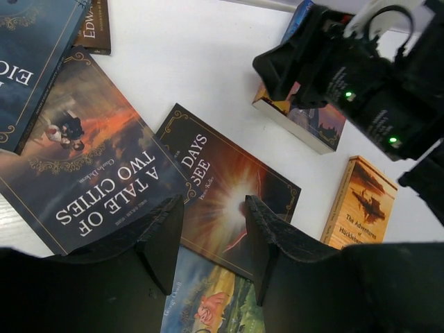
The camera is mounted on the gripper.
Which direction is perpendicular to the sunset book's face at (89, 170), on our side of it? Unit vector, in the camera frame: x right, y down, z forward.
[0.34, -0.23, -0.91]

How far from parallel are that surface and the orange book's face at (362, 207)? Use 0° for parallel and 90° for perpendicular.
6°.

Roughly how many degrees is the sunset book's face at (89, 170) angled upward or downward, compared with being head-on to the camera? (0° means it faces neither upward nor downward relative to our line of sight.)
Up by 12°.

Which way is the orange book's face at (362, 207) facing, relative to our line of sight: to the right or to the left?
Right.

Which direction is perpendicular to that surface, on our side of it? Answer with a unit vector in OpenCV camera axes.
[0.41, -0.14, -0.90]

